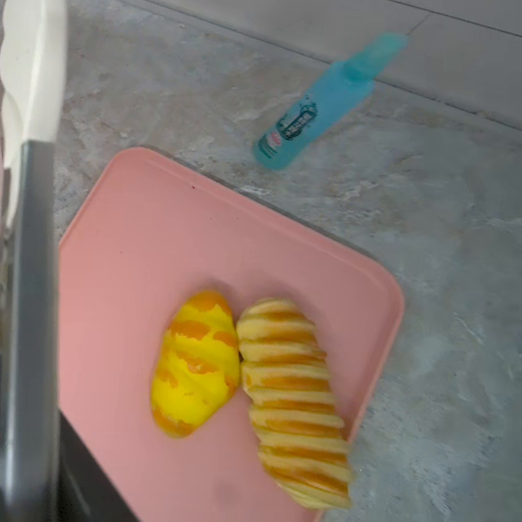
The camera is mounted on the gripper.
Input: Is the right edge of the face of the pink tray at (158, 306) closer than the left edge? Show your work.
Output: Normal (right, down, forward): x=0.40, y=-0.26, z=-0.88
Result: no
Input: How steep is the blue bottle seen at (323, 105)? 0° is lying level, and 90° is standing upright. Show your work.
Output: Ends: right (400, 34); left (259, 163)
Axis, left to right (right, down, forward): x=0.44, y=-0.31, z=-0.84
Up: x=0.39, y=-0.26, z=-0.88
Result: 86°
